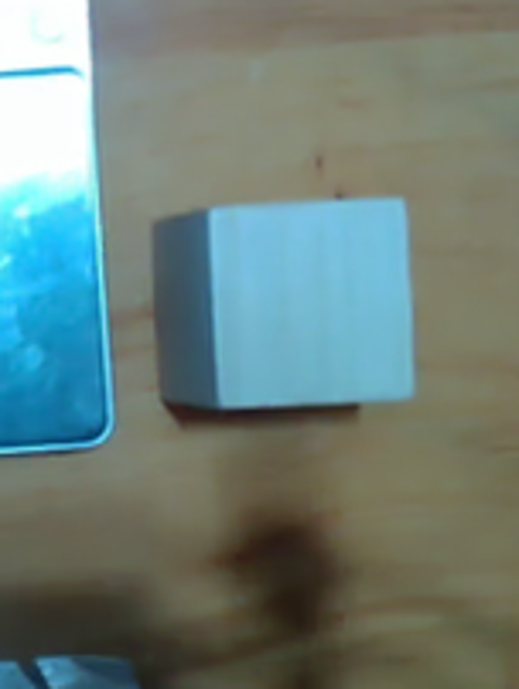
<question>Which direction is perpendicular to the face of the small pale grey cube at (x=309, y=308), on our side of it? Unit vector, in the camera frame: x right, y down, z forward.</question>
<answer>[0.29, 0.02, -0.96]</answer>
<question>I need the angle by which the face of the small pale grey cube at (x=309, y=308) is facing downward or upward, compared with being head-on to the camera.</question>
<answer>0 deg</answer>
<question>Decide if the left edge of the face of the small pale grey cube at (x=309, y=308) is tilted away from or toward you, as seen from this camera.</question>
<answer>toward me</answer>
